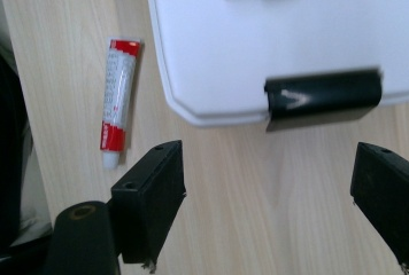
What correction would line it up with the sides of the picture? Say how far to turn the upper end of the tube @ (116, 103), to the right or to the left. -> Turn it to the left by 6°
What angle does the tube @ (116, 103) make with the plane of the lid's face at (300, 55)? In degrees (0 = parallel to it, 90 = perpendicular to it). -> 7°
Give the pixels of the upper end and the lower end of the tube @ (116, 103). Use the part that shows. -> (124, 37) and (109, 168)
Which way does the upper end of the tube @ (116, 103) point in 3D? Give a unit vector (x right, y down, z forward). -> x=0.08, y=-0.99, z=0.06
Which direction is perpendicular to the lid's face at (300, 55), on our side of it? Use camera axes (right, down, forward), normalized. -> x=-0.03, y=0.06, z=-1.00
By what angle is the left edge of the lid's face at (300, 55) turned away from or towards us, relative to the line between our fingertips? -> Towards us by 7°
